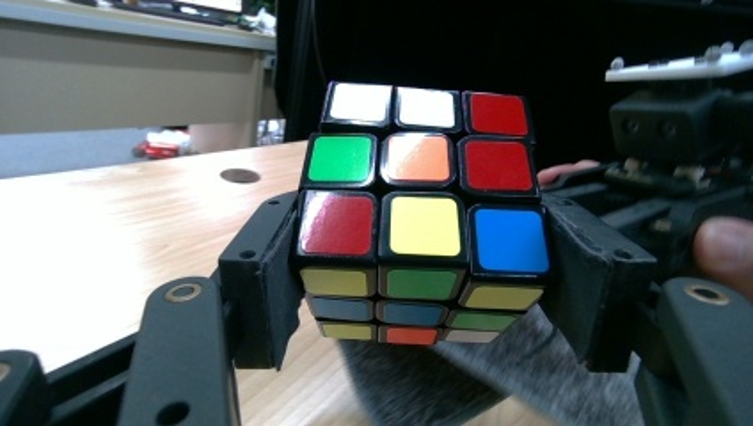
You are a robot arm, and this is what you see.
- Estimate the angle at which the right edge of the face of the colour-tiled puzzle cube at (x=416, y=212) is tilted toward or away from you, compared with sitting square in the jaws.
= 1 deg away
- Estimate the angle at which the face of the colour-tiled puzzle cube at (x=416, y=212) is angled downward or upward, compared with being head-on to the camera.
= 30 deg up
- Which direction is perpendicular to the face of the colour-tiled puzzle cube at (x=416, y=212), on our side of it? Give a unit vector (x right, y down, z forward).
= [0.01, -0.50, -0.87]
